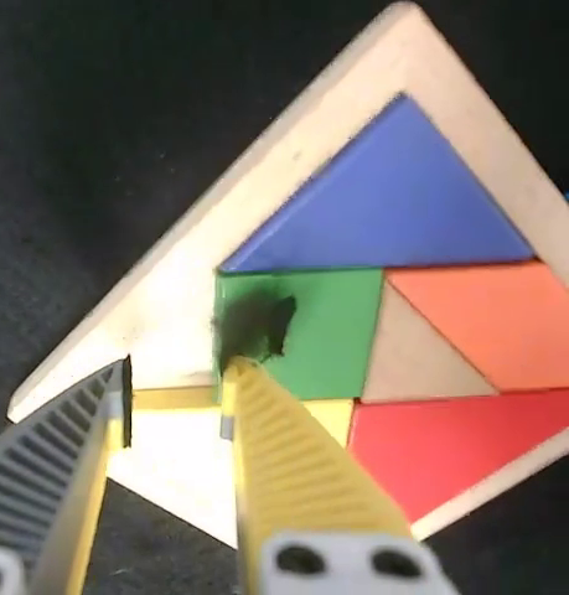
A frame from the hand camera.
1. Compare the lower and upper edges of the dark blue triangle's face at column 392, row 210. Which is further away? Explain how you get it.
Normal (right, down, forward): (0.21, 0.53, -0.82)
Result: Lower
